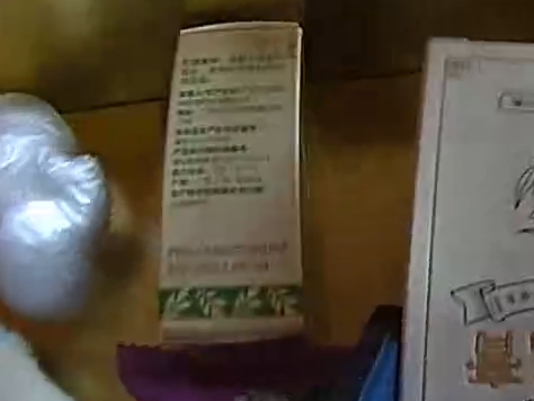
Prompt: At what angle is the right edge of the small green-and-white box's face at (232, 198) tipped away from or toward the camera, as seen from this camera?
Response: 10 degrees toward the camera.

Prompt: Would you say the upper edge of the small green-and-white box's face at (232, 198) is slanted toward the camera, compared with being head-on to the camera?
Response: No.

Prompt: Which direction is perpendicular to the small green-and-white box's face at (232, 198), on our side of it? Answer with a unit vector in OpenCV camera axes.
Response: x=-0.12, y=-0.36, z=-0.93

